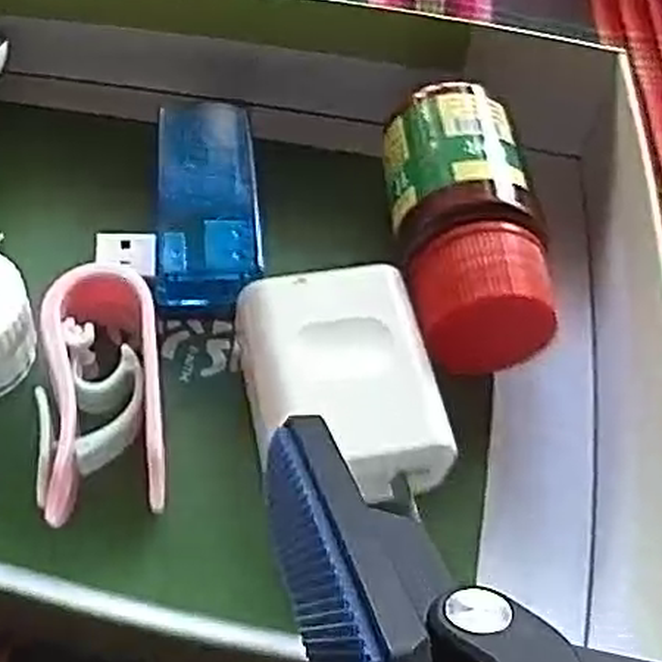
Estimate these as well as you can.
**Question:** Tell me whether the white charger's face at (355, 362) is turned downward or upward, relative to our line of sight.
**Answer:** Up

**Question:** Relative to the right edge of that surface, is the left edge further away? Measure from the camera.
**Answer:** No

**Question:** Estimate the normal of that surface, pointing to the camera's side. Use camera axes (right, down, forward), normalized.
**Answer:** [0.13, -0.55, -0.82]

